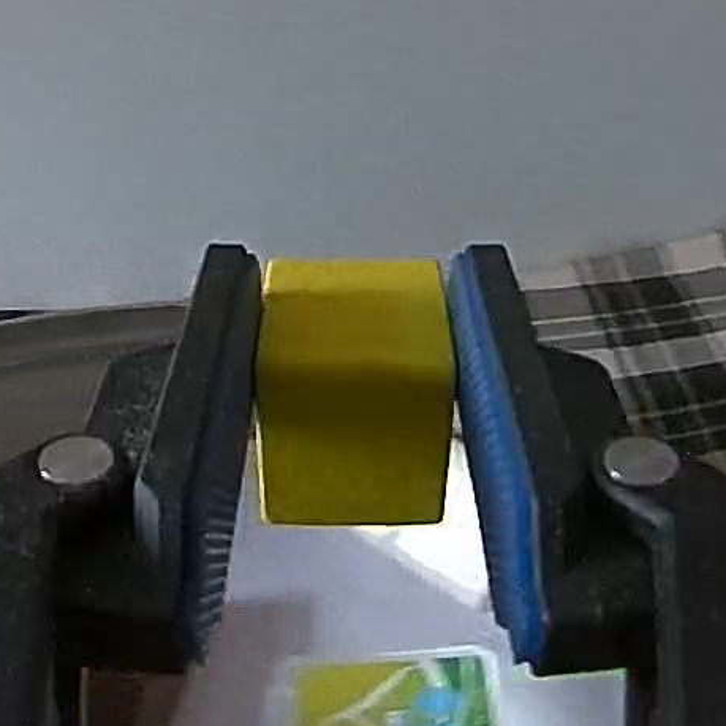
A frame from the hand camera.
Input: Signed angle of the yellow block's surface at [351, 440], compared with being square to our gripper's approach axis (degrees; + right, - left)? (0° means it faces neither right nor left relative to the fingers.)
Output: 1
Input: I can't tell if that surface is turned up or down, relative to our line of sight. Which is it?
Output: down
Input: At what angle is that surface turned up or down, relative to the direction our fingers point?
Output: down by 5°
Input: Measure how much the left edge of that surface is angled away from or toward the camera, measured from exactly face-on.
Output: toward by 2°
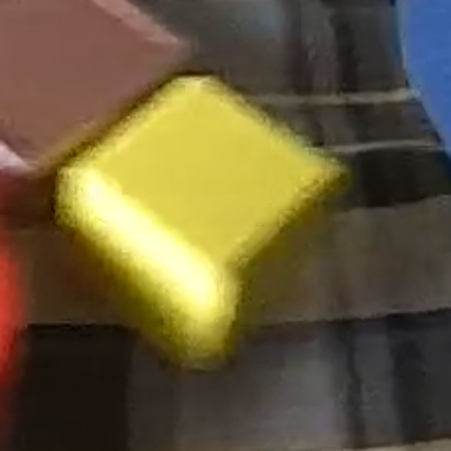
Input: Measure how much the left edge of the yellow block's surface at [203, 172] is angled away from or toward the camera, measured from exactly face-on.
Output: toward by 5°
